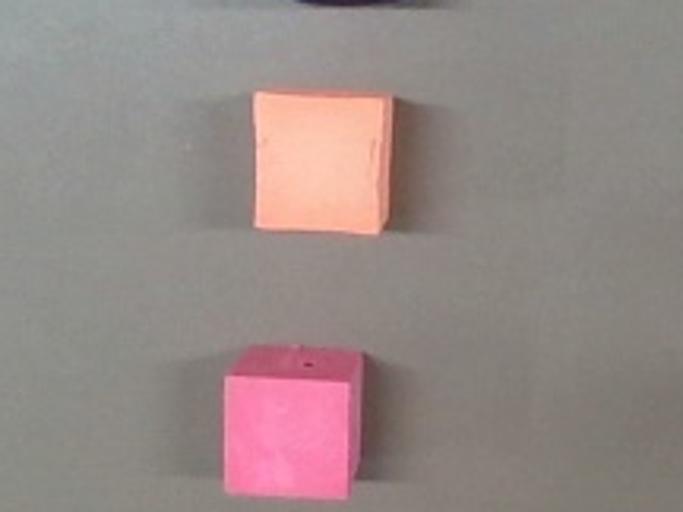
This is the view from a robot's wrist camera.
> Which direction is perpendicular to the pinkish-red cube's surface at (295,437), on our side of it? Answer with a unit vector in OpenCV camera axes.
x=-0.14, y=0.16, z=-0.98
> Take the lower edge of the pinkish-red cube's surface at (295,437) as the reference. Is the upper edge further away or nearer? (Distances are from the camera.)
nearer
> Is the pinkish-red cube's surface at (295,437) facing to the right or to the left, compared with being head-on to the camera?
left
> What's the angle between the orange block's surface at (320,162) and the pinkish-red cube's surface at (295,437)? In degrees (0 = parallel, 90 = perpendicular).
1°
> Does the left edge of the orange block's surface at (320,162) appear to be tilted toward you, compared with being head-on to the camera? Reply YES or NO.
NO
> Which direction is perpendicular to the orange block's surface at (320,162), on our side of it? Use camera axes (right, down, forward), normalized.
x=-0.12, y=0.15, z=-0.98
